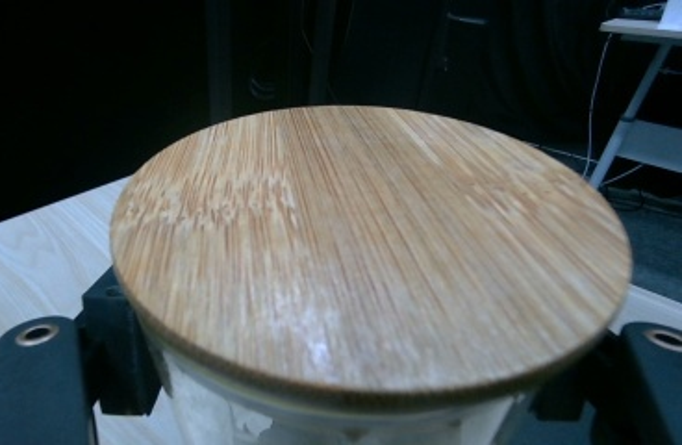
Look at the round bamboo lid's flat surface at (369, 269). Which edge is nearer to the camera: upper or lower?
The lower edge
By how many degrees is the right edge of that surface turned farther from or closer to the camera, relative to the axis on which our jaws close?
Closer to the camera by 1°
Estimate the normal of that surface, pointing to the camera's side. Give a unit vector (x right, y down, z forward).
x=0.07, y=-0.82, z=-0.57
